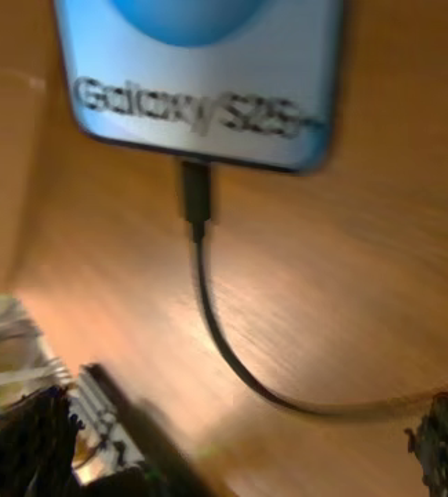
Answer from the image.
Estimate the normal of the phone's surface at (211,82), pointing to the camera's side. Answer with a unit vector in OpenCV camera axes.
(-0.45, 0.43, -0.78)
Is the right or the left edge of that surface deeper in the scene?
the left edge
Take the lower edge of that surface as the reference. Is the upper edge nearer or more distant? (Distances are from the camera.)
nearer
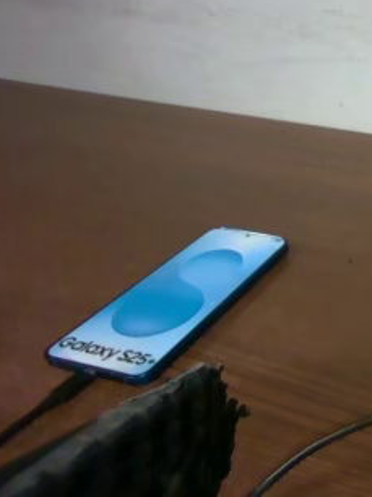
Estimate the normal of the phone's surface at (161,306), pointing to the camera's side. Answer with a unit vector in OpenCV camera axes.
(-0.22, -0.84, -0.50)
